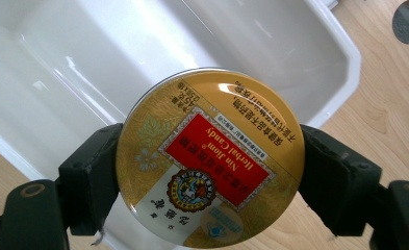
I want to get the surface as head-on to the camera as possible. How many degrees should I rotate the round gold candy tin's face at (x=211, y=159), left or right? Turn it 9° left.
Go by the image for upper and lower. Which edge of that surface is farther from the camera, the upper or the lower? Lower.
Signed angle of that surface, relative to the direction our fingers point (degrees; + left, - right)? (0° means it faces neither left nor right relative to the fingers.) -2
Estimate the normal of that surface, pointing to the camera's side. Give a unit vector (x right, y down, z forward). (0.12, 0.20, -0.97)
